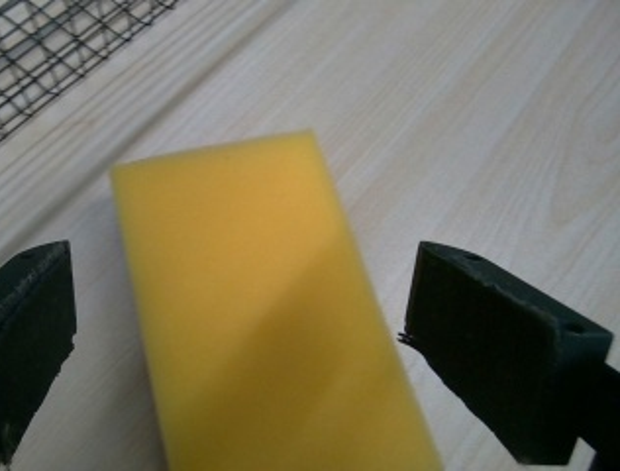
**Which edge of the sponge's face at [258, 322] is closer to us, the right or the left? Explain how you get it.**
Normal (right, down, forward): (0.28, -0.33, -0.90)
Result: The left edge.

